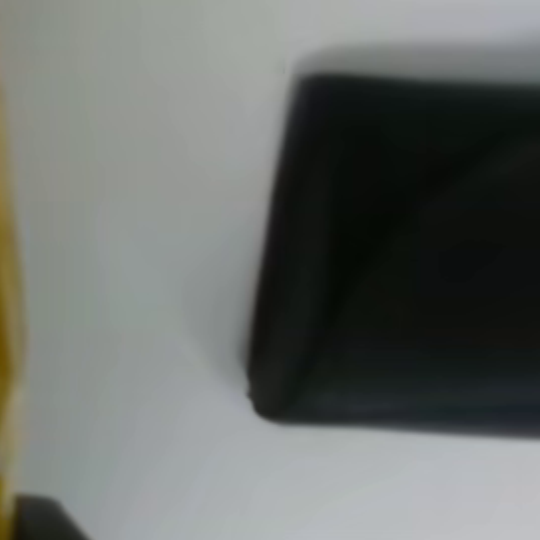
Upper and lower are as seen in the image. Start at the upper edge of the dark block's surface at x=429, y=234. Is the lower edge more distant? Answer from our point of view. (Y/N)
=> N
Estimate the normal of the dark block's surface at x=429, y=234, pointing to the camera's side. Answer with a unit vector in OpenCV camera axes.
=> [0.04, -0.22, -0.97]
